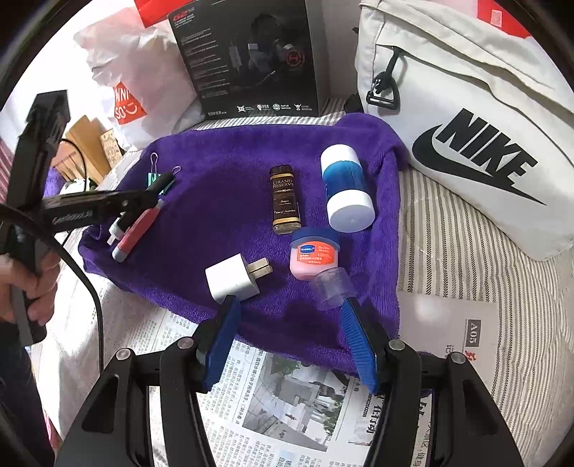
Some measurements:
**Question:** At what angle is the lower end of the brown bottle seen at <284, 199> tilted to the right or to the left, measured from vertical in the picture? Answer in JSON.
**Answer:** {"direction": "right", "degrees": 5}

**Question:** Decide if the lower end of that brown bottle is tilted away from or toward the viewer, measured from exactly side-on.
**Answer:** toward

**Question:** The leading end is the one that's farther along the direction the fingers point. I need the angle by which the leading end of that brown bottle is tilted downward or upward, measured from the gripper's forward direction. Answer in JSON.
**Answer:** {"direction": "up", "degrees": 43}

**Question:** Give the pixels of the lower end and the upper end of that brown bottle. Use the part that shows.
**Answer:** <287, 233> and <281, 165>

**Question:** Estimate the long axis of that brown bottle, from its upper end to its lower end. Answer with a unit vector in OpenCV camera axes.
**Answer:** [0.08, 0.82, -0.57]

